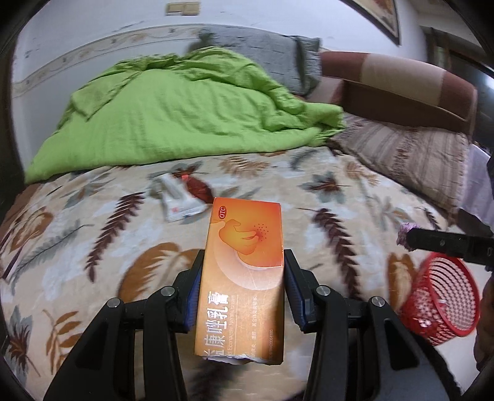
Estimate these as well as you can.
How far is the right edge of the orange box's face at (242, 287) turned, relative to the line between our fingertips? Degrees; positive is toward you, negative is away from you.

-8

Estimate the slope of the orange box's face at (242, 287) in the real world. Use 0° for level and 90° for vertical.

19°

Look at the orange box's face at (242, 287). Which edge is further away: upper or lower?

the upper edge

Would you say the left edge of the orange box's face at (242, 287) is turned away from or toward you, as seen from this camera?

toward me

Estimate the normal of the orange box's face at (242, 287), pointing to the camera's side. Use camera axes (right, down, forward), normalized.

x=0.16, y=-0.61, z=-0.77

